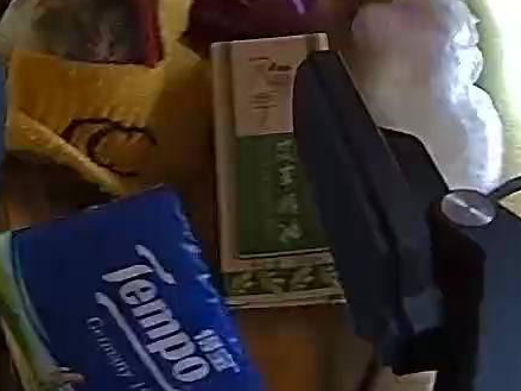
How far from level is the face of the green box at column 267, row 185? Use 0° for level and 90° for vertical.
17 degrees
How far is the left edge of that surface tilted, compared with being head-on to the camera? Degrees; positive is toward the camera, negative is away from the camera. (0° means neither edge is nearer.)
3
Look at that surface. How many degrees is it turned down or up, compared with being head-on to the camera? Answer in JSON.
{"direction": "up", "degrees": 5}
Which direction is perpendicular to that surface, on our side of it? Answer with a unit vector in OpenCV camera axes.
x=0.05, y=-0.07, z=-1.00
